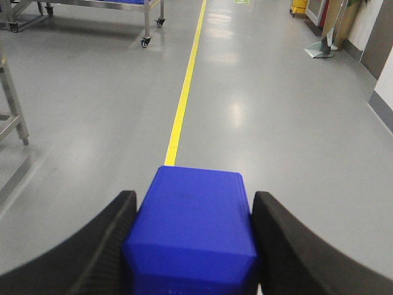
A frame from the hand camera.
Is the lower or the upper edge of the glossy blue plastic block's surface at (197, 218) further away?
The upper edge.

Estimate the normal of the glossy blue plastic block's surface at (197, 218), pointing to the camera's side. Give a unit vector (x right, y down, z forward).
(0.07, -0.95, -0.29)

